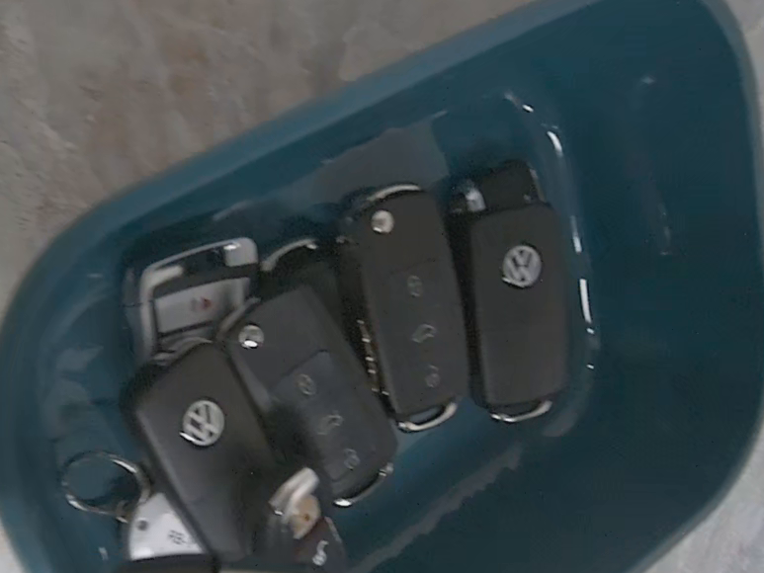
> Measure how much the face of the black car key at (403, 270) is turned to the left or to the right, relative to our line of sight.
28° right.
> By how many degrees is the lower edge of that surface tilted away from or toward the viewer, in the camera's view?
2° toward.
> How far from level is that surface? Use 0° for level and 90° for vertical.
11°.
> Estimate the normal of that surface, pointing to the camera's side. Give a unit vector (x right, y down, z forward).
x=0.45, y=-0.01, z=-0.89
